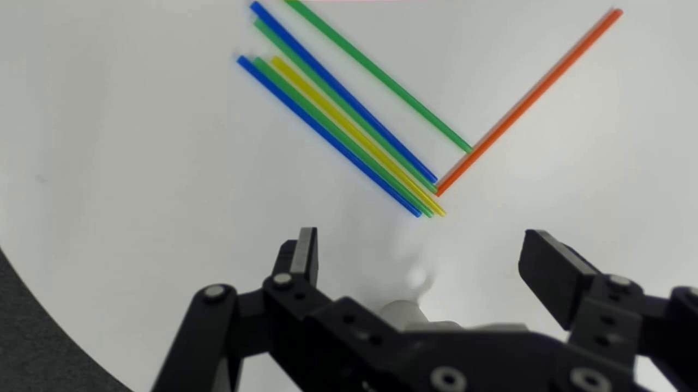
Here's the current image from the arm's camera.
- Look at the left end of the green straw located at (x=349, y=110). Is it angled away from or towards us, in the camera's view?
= Towards.
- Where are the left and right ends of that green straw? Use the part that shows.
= (x=255, y=21) and (x=435, y=192)
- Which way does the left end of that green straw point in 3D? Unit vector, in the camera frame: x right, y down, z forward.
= (-0.71, -0.58, -0.40)
